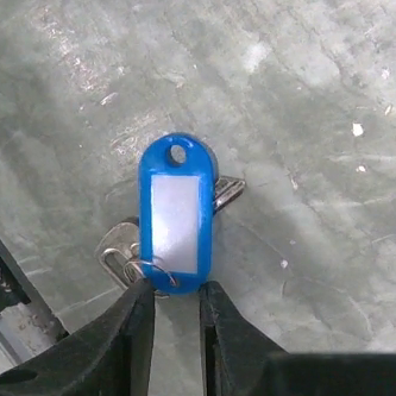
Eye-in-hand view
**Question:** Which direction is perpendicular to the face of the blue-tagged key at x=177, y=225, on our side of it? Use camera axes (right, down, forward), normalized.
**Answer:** x=-0.11, y=0.24, z=-0.96

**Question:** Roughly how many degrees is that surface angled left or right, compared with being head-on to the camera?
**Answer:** 9 deg left

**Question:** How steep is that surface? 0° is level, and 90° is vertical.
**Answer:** 5 deg

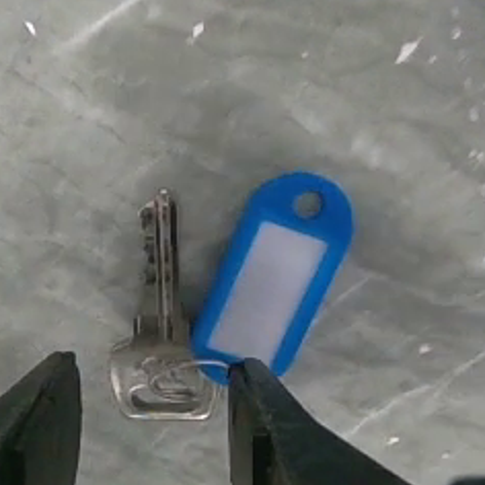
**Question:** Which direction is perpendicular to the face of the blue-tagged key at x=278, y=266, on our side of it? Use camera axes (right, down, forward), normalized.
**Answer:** x=0.07, y=0.42, z=-0.91

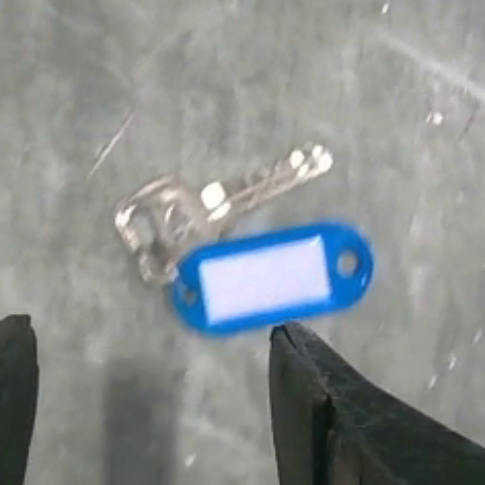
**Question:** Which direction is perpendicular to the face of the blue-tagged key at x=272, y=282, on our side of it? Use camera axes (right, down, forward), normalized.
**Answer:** x=0.16, y=0.03, z=-0.99

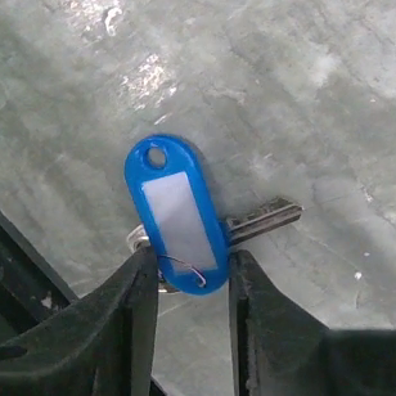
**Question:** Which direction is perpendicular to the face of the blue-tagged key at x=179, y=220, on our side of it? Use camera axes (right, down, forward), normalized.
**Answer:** x=-0.19, y=0.40, z=-0.90

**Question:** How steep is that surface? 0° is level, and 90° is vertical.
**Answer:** 1 deg

